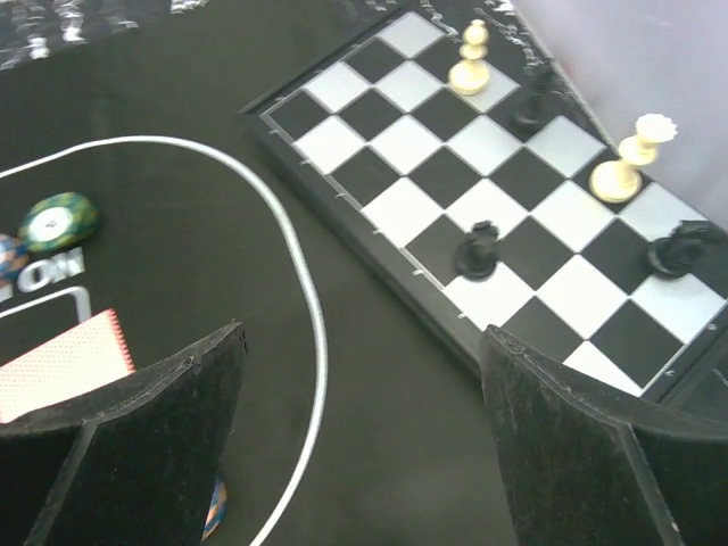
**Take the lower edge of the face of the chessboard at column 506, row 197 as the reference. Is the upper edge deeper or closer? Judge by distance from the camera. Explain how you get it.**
Normal (right, down, forward): x=-0.08, y=-0.38, z=-0.92
Result: Deeper.

